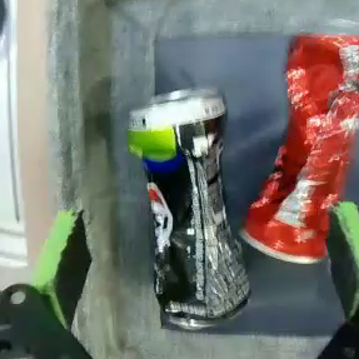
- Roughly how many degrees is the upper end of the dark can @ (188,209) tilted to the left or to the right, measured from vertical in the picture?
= 9 degrees left
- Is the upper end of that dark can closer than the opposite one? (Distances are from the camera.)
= yep
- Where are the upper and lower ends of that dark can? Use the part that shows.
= (171,92) and (206,327)
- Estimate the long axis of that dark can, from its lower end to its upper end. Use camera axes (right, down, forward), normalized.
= [-0.14, -0.94, -0.31]
